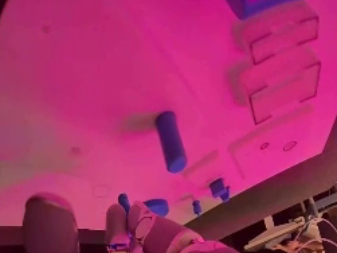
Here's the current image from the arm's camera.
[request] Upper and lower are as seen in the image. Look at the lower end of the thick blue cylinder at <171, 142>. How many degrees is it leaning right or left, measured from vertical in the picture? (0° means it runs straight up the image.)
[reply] Right by 16°
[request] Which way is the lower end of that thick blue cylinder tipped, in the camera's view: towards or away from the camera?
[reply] Towards
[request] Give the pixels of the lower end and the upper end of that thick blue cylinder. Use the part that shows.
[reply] <179, 171> and <162, 112>
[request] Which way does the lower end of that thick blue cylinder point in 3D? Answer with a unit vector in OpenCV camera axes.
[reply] (0.25, 0.70, -0.67)
